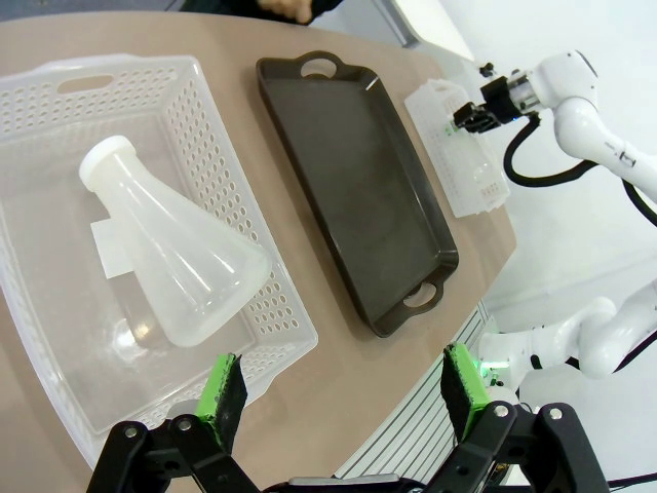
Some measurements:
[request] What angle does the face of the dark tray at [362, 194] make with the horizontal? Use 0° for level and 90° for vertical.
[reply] 1°
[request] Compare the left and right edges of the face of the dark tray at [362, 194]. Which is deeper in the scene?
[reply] right
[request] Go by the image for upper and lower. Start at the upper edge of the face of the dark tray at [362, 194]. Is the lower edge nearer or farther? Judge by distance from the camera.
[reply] nearer
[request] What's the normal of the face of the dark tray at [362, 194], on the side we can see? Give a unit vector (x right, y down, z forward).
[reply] [0.66, -0.26, -0.70]
